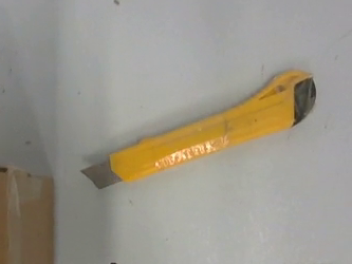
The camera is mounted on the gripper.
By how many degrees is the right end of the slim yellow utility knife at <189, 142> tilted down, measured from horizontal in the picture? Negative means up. -20
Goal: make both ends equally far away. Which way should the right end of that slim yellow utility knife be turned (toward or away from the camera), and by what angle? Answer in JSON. {"turn": "toward", "degrees": 8}
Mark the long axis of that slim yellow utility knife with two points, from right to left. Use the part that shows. <318, 94> and <86, 180>
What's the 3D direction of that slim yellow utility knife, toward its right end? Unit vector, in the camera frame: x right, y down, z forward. [0.93, -0.34, 0.11]
